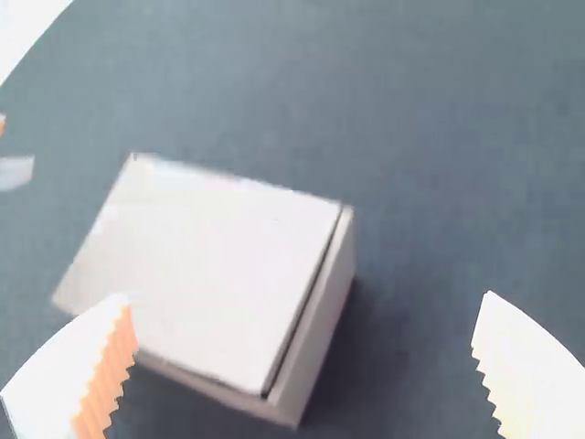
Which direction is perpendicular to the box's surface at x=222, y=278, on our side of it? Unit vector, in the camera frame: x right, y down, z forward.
[-0.17, -0.52, -0.84]
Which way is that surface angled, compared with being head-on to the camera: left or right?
Left.
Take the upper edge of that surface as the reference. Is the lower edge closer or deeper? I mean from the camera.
Closer.
